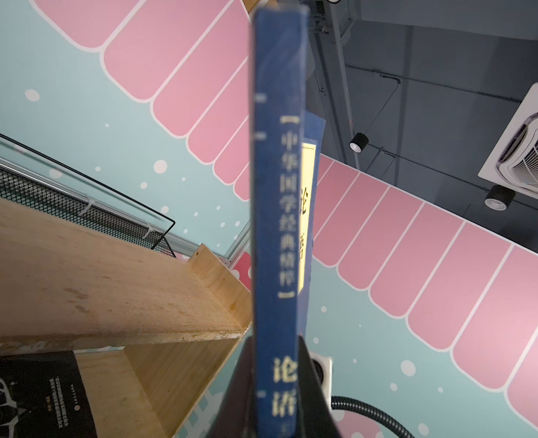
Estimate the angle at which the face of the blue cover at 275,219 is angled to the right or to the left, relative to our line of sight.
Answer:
To the right by 5 degrees.
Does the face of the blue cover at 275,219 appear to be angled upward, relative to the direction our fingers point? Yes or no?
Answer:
Yes.
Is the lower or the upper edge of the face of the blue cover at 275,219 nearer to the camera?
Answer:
The upper edge.
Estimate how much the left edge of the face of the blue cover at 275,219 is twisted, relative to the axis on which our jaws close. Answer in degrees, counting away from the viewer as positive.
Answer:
-3
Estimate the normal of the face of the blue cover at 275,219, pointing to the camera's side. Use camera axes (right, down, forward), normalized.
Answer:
[0.05, 0.24, -0.97]
